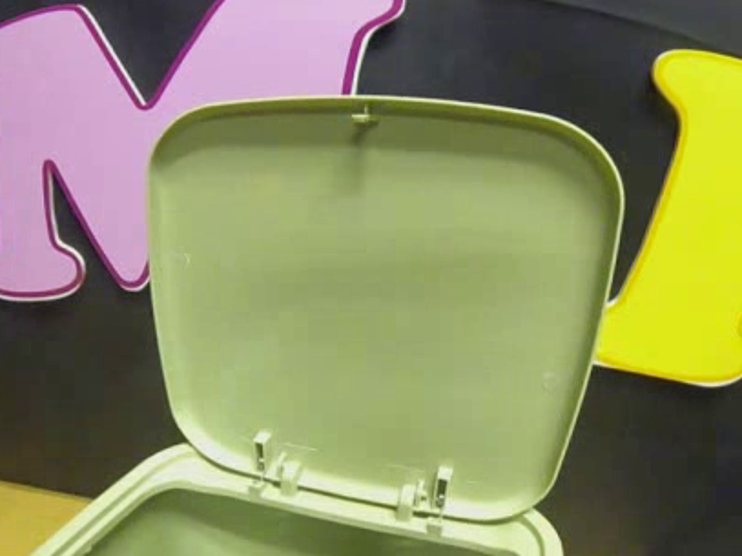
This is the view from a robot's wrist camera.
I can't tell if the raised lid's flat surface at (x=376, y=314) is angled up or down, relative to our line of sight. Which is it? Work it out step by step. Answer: Normal (right, down, forward): [-0.29, 0.22, -0.93]
Result: Down.
